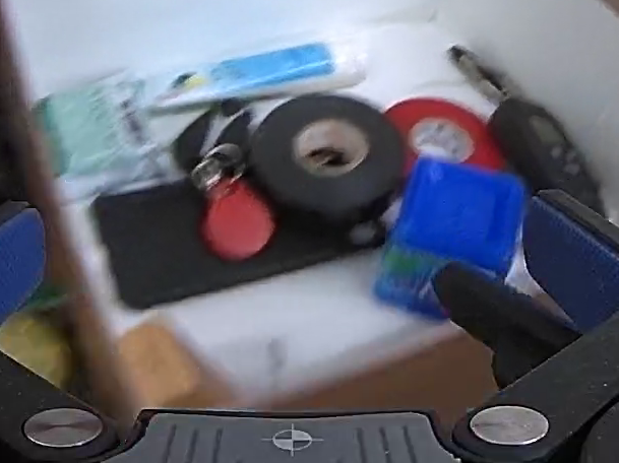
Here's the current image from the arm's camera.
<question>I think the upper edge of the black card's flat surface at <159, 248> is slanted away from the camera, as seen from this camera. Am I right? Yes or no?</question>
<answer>Yes.</answer>
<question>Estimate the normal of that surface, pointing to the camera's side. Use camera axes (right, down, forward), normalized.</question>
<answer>x=0.19, y=-0.52, z=-0.83</answer>
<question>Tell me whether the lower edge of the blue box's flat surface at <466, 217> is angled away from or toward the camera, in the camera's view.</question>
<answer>Toward.</answer>
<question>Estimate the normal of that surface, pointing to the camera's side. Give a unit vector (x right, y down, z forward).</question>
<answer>x=0.06, y=-0.54, z=-0.84</answer>
